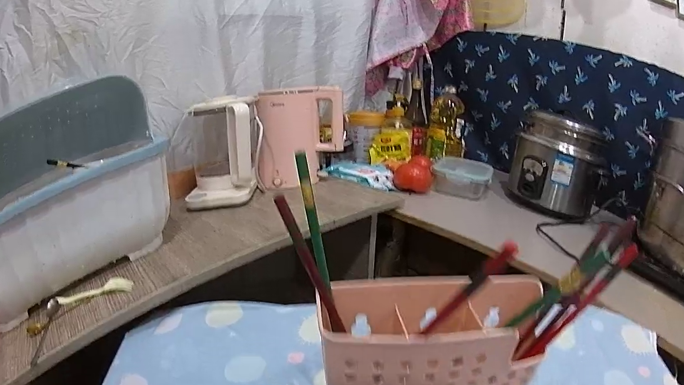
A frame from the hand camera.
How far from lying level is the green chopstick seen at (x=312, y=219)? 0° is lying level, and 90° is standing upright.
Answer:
70 degrees
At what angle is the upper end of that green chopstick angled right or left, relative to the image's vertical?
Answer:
left by 11 degrees
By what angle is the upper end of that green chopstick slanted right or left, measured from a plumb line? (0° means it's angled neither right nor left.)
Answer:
left by 9 degrees
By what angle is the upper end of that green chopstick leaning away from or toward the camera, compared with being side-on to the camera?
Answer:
toward the camera by 6 degrees
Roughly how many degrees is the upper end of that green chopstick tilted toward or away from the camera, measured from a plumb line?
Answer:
away from the camera by 18 degrees
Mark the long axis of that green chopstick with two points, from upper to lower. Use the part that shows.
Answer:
(x=299, y=151) and (x=326, y=288)
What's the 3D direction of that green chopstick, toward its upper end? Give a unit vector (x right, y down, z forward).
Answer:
[-0.18, -0.98, -0.05]
